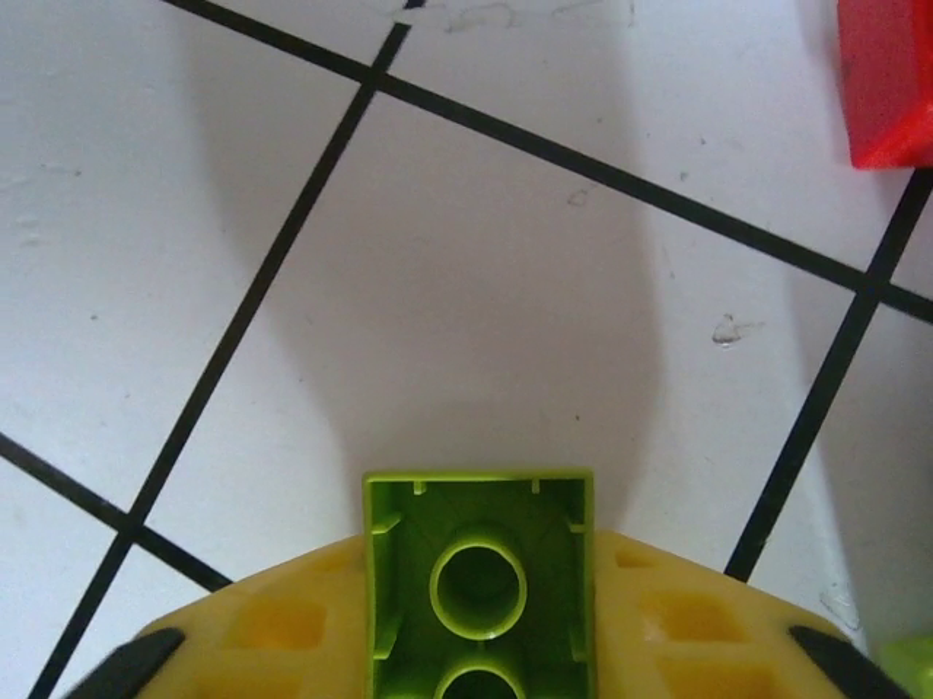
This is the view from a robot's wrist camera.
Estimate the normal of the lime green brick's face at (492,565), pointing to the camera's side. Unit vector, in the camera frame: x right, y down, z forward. [-0.08, -0.11, -0.99]
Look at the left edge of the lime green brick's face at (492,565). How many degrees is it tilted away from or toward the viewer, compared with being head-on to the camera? Away from the viewer by 2 degrees
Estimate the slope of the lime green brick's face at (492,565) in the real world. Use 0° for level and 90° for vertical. 4 degrees
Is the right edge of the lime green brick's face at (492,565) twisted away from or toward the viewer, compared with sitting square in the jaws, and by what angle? Toward the viewer by 4 degrees
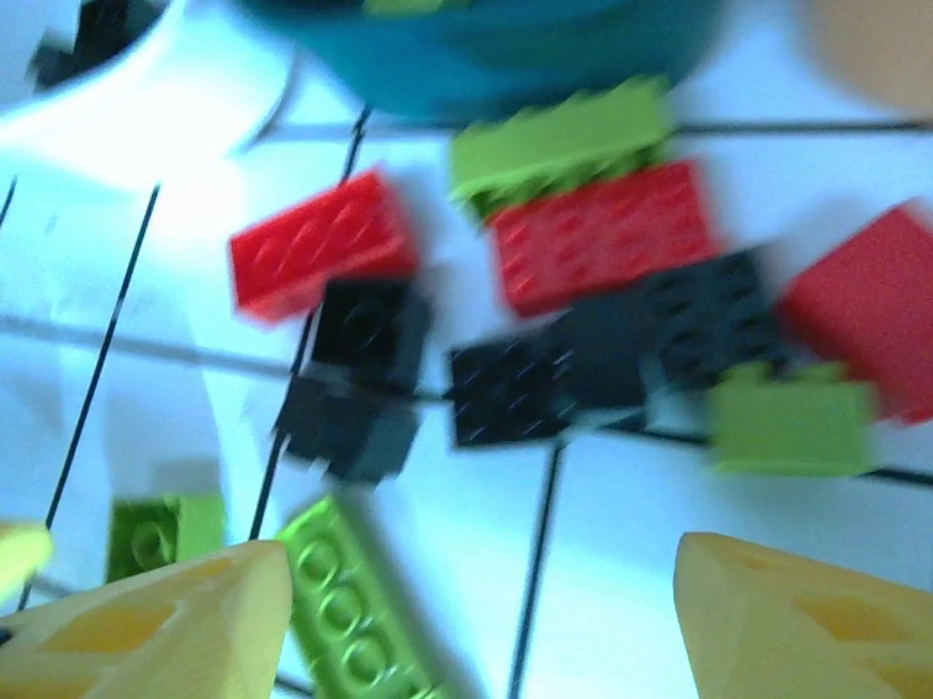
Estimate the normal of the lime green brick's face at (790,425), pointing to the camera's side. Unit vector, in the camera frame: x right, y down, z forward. [-0.32, -0.24, -0.92]
